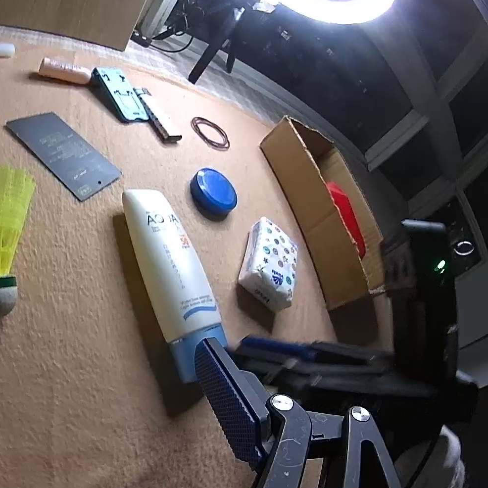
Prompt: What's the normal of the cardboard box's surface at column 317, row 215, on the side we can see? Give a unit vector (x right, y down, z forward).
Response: [-0.70, 0.02, -0.71]

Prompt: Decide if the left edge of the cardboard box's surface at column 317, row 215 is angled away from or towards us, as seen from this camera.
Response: Away

